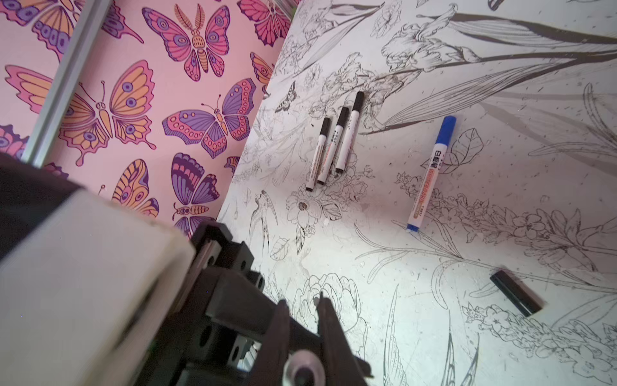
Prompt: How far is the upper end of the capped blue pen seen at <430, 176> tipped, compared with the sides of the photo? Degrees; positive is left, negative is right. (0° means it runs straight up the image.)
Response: -19

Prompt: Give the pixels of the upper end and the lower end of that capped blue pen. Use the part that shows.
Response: <452, 116> and <411, 231>

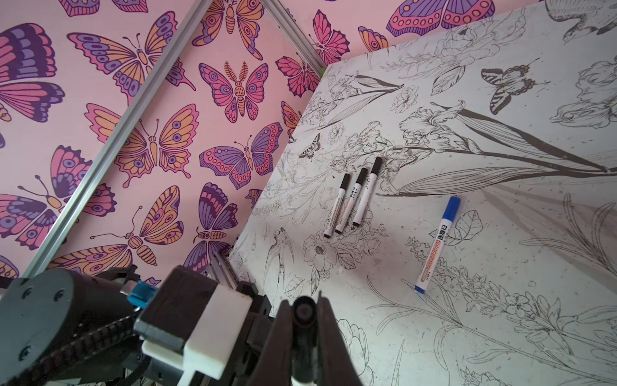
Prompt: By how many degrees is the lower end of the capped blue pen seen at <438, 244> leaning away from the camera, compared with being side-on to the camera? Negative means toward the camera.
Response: -11

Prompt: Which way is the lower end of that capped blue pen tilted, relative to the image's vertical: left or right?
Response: left

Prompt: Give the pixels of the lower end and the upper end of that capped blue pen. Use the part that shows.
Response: <419, 292> and <456, 196>

